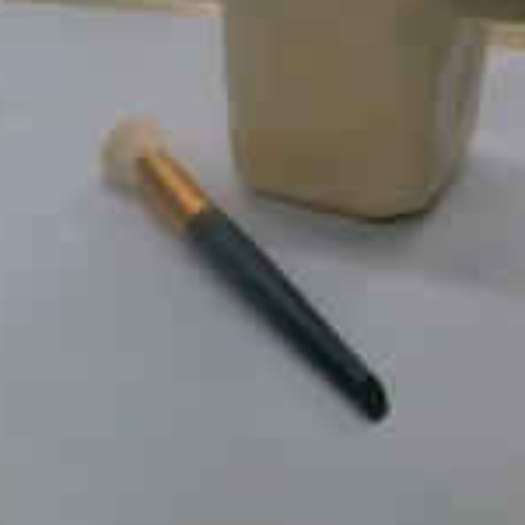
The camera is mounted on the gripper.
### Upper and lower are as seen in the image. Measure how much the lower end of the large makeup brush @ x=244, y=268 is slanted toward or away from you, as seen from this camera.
toward by 43 deg

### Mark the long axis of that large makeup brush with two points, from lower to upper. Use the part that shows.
x=387, y=411 and x=111, y=133

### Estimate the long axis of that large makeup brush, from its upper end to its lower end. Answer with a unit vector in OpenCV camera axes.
(0.55, 0.54, -0.64)

